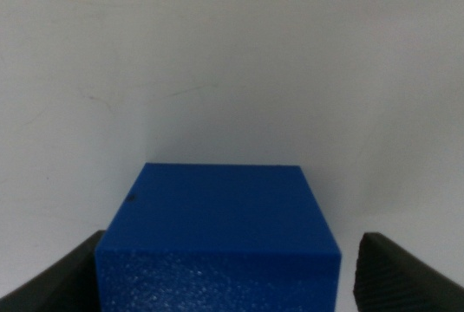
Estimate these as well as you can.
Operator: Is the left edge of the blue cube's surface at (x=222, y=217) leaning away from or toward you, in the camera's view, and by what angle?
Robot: toward by 3°
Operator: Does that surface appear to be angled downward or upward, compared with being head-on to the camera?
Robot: up
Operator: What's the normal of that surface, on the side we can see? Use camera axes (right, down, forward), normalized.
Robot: x=0.03, y=-0.94, z=-0.34
